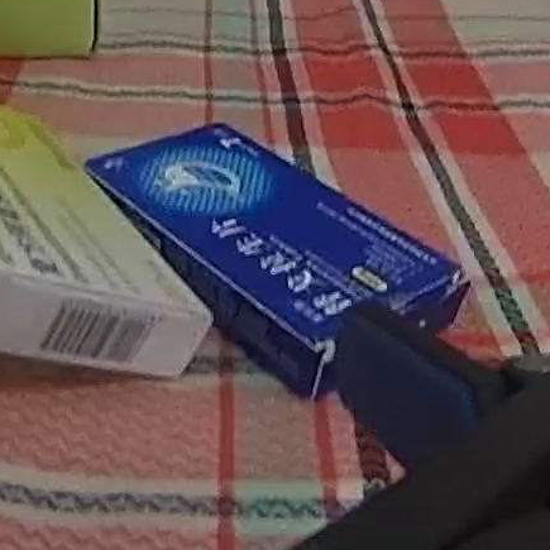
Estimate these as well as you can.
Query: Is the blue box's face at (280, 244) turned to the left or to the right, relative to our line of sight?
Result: right
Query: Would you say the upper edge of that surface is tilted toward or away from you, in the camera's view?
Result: away
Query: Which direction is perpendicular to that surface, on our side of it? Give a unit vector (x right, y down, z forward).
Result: (0.09, -0.82, -0.57)
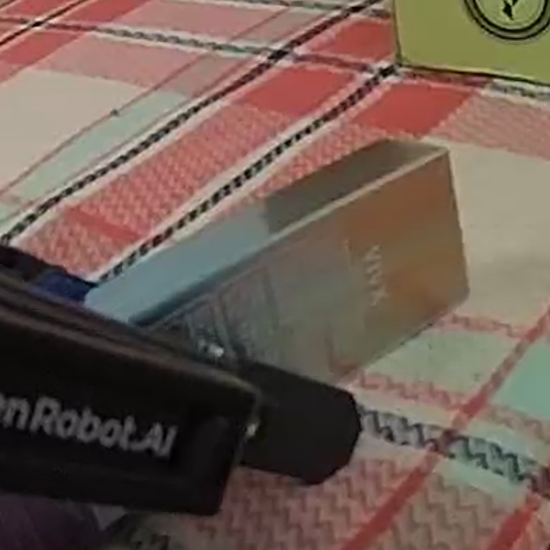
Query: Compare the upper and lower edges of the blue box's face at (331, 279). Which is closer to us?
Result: upper
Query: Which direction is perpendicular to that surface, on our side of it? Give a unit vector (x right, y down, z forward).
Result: (0.60, 0.26, -0.76)
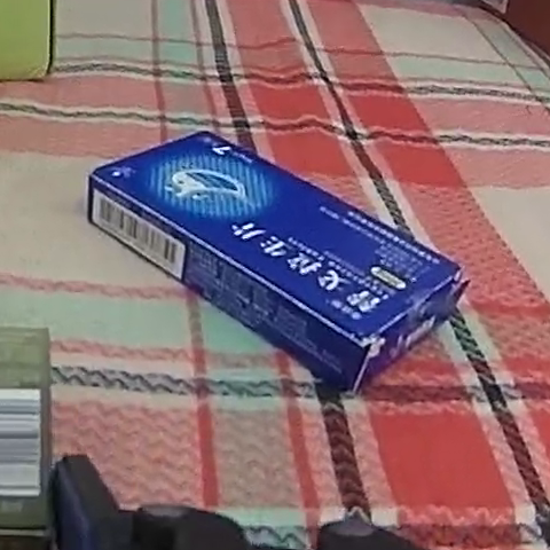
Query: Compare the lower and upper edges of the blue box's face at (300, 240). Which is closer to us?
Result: lower
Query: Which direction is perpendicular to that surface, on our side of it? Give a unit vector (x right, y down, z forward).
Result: (0.16, -0.82, -0.55)
